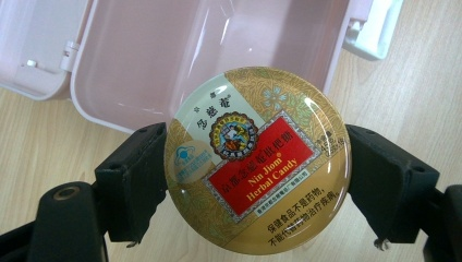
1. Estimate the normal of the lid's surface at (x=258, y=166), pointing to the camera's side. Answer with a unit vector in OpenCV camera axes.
x=-0.10, y=0.09, z=-0.99
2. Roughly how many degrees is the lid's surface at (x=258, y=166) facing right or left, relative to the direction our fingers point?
6° left
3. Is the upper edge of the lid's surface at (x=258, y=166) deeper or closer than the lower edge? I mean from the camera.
closer
